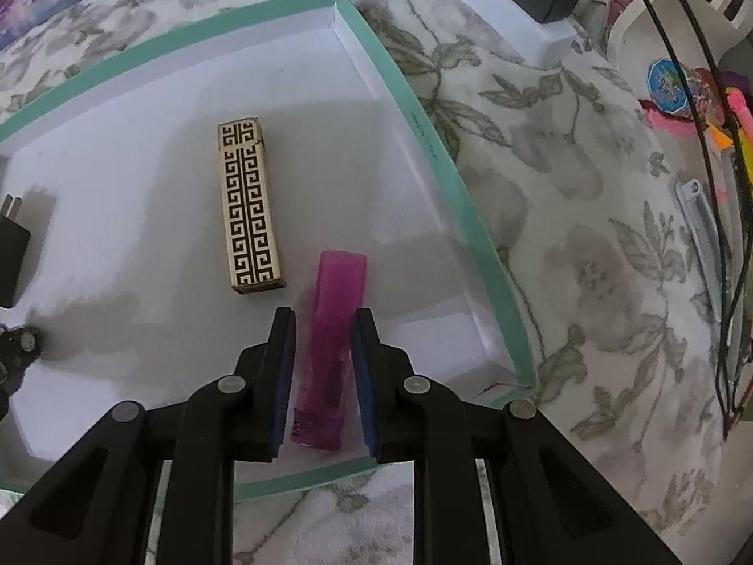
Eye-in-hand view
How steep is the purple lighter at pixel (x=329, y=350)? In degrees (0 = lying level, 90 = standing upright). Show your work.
Ends: upper (x=343, y=251); lower (x=313, y=448)
Axis, lower to upper (right, down, forward): [0.11, -0.98, 0.19]
Up: [0.13, -0.19, -0.97]
Result: 1°

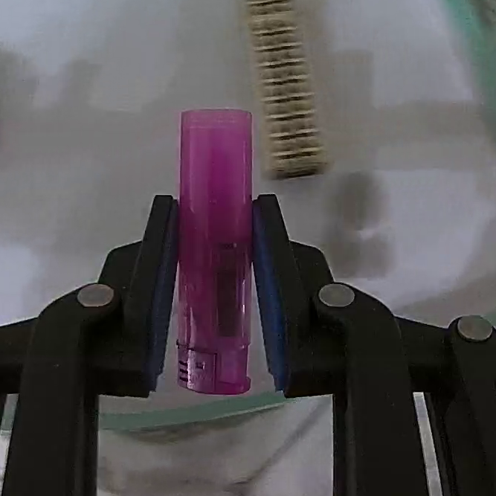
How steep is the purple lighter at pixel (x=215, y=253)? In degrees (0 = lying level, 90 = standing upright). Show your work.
Ends: lower (x=213, y=395); upper (x=216, y=109)
Axis, upper to lower (right, down, forward): [-0.01, 0.98, 0.19]
Up: [-0.03, -0.06, -1.00]
Result: 14°

